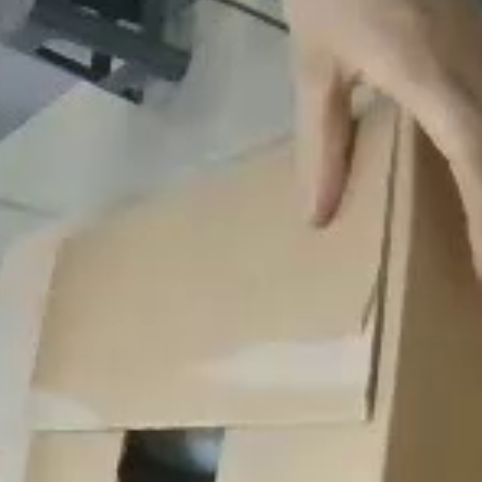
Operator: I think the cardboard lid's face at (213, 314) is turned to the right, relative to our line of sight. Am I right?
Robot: No
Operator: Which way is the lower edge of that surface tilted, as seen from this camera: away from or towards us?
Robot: Towards
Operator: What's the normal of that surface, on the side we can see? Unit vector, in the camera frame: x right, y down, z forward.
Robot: (-0.86, -0.26, -0.44)
